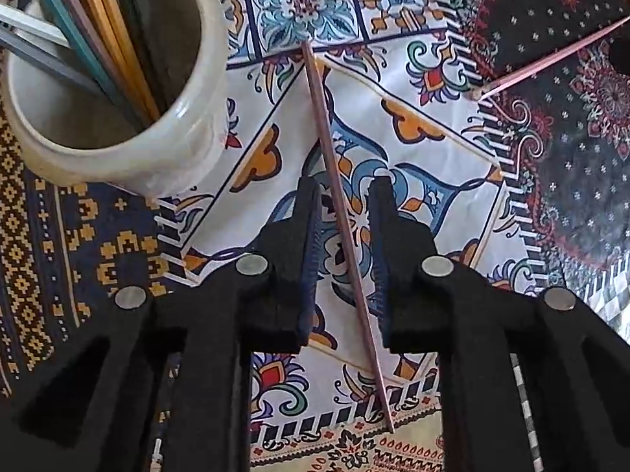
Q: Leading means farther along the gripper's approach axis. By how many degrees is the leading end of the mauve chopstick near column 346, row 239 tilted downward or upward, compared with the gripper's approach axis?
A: 54 degrees up
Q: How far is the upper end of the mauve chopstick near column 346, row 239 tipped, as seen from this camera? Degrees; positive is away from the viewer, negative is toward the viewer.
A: -2
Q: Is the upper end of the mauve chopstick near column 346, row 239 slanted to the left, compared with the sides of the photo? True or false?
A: True
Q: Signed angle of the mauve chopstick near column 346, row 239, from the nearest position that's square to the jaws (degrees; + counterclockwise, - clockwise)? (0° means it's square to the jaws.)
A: 15
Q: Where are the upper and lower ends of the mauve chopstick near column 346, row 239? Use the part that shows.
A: column 307, row 41 and column 391, row 432
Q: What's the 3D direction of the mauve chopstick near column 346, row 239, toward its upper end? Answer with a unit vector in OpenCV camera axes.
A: x=-0.19, y=-0.98, z=0.00
